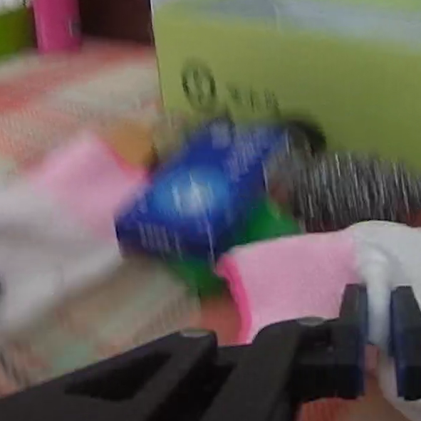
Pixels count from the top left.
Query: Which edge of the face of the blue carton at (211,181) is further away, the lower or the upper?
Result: Upper.
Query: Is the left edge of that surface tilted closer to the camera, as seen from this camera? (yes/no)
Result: No.
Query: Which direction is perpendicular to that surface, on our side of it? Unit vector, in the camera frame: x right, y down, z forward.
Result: x=-0.14, y=-0.83, z=-0.53
